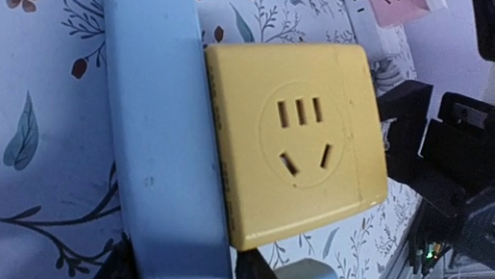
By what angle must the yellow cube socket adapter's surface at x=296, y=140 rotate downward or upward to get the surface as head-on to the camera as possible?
Turn it 6 degrees downward.

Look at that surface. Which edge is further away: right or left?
The right edge.

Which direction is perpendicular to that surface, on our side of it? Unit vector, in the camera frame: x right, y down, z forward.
(0.46, -0.09, -0.88)

